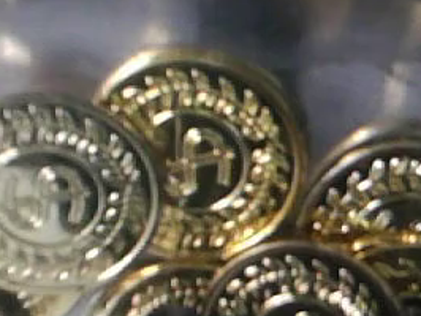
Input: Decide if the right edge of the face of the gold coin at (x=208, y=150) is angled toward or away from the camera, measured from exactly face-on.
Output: toward
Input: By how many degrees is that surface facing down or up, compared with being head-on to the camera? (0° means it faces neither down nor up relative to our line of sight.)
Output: down by 17°
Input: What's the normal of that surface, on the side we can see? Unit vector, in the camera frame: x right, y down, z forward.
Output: (-0.14, 0.29, -0.95)
